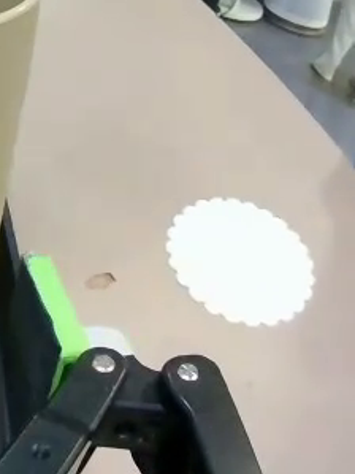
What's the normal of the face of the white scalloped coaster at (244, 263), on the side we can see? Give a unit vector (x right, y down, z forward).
[0.28, -0.70, -0.66]
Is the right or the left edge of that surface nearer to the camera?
The left edge.
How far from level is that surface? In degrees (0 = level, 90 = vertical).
1°.
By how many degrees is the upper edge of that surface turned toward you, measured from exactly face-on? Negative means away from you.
-45
